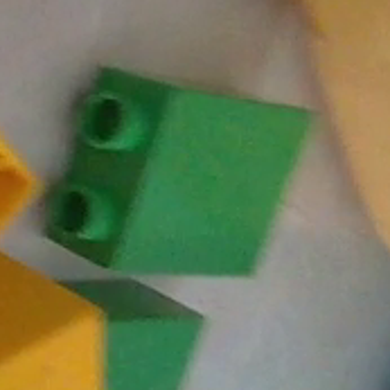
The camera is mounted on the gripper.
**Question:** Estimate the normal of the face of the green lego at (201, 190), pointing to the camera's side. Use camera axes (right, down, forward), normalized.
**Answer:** x=0.77, y=0.34, z=-0.54

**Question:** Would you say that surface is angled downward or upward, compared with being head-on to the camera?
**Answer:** Downward.

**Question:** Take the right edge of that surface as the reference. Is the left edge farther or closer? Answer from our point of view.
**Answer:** Closer.

